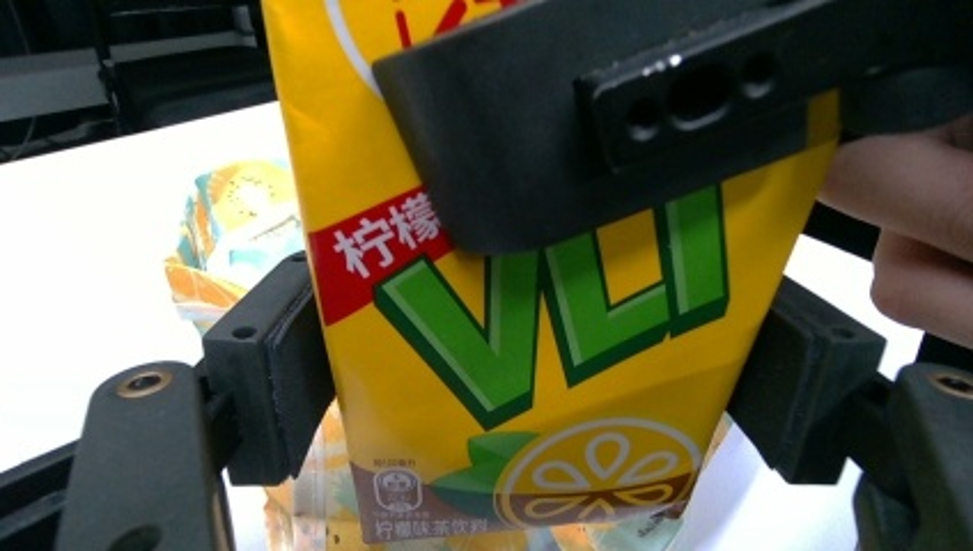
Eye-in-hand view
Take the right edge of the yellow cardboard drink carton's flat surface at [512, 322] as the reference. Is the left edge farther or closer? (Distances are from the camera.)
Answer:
Closer.
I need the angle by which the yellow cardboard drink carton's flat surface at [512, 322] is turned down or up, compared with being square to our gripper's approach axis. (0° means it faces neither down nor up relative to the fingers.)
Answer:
Down by 14°.
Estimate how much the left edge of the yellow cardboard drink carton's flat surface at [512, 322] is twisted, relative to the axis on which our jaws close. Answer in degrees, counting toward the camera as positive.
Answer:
7
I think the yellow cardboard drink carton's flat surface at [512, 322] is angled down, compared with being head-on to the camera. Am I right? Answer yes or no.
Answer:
Yes.
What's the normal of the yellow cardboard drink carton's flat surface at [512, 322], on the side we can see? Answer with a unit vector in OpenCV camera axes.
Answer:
x=0.12, y=0.53, z=-0.84
